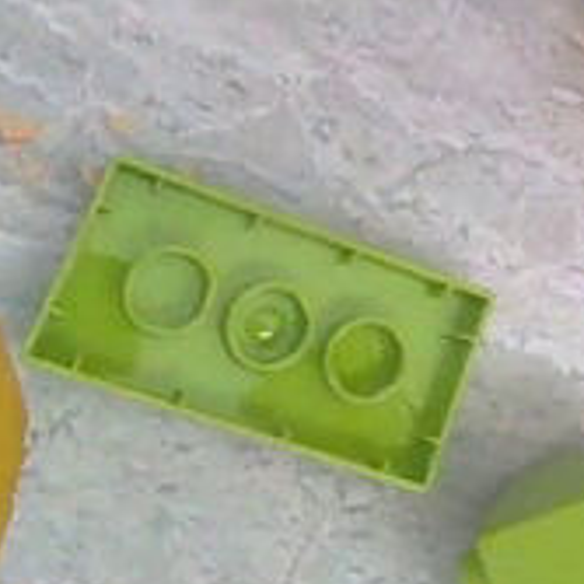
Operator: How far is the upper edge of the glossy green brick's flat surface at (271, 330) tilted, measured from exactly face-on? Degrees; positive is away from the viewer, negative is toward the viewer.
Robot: -2
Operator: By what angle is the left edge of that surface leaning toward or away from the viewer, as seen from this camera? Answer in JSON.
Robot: {"direction": "toward", "degrees": 5}
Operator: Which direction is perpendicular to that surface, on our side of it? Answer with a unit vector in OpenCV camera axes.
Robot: x=0.11, y=0.01, z=-0.99
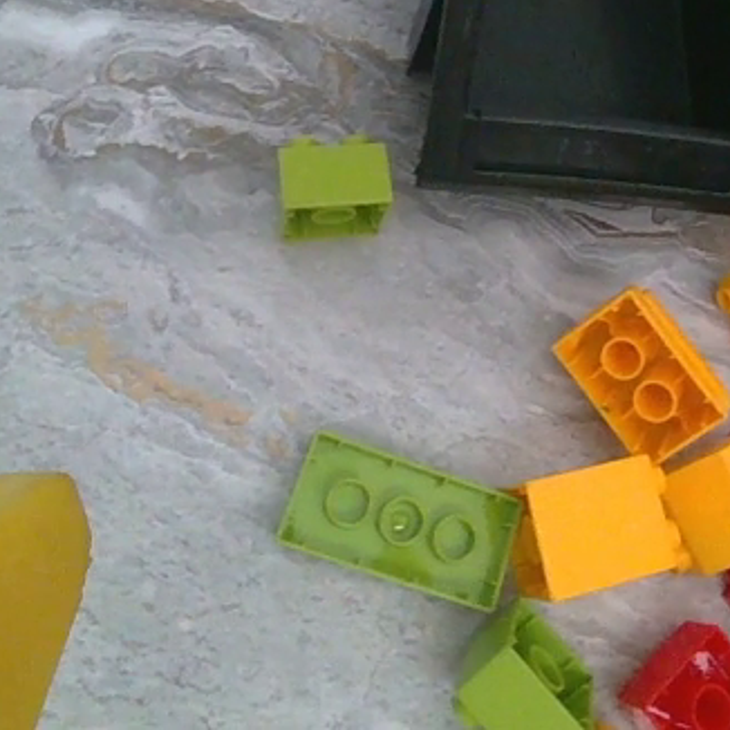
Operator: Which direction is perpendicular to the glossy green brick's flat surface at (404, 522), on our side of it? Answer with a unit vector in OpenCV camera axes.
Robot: x=0.08, y=-0.16, z=-0.98
